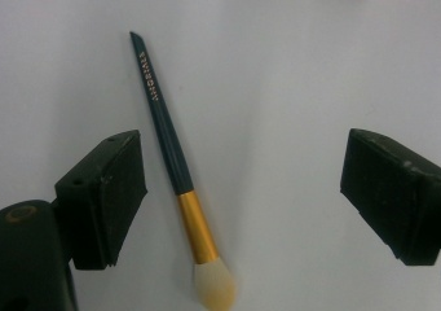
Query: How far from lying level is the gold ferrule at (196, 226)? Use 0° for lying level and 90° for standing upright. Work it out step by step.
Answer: Ends: upper (186, 193); lower (207, 261)
Axis, lower to upper (right, down, forward): x=-0.28, y=-0.96, z=-0.03
Up: x=0.12, y=0.00, z=-0.99
Result: 0 degrees
